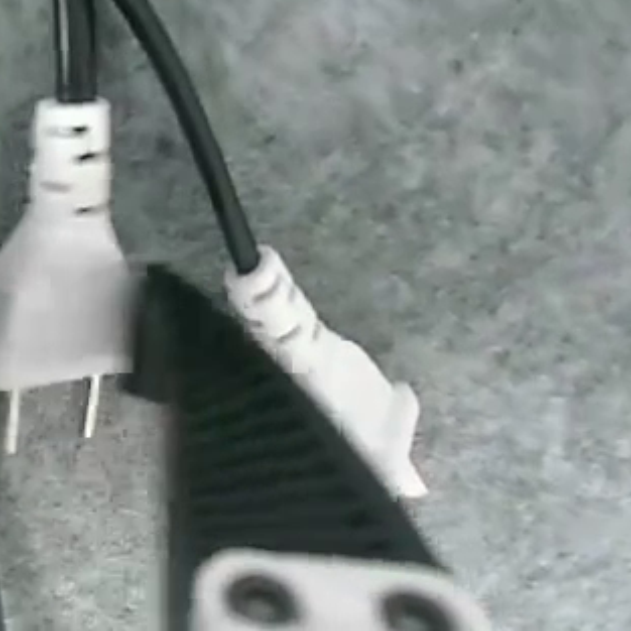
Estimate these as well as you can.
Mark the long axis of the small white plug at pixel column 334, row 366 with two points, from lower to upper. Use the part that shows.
column 442, row 479 and column 237, row 265

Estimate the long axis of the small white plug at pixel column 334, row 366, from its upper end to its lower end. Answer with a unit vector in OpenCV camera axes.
[0.50, 0.55, 0.67]

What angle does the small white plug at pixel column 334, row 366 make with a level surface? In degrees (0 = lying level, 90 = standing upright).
3°.

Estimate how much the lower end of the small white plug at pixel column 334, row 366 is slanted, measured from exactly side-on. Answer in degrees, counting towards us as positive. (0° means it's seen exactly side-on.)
-46

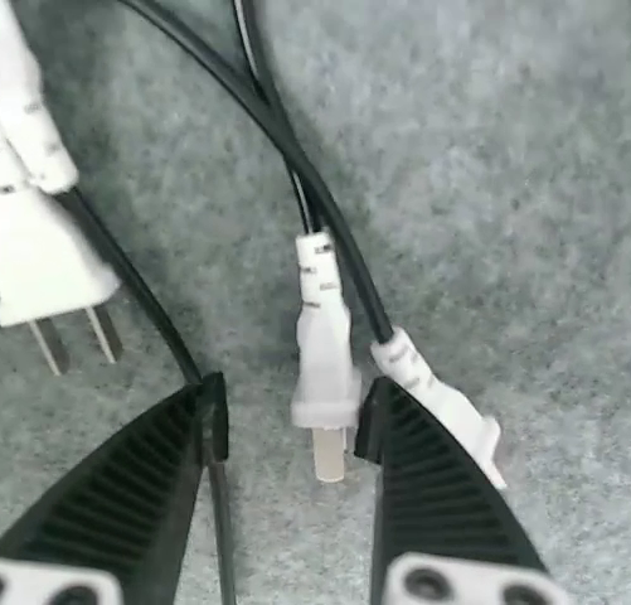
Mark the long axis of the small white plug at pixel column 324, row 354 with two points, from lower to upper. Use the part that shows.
column 330, row 482 and column 319, row 232

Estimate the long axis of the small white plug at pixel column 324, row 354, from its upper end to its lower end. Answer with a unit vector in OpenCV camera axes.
[0.04, 0.98, 0.18]

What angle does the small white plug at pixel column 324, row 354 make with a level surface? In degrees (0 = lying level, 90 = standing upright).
14°.

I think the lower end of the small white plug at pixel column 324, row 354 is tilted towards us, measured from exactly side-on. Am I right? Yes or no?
No.

